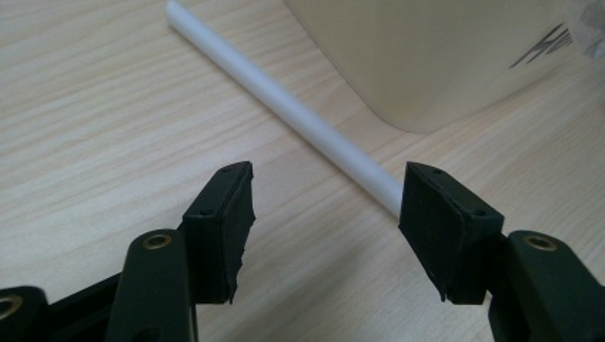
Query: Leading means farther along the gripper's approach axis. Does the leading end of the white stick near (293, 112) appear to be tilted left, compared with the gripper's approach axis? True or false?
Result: True
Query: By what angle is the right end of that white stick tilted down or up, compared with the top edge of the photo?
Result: Down by 39°
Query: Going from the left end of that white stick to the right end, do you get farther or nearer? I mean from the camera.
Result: Nearer
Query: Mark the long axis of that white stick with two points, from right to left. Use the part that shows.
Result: (407, 206) and (164, 6)
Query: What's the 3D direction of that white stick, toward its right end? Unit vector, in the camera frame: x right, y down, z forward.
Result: x=0.74, y=0.64, z=-0.21
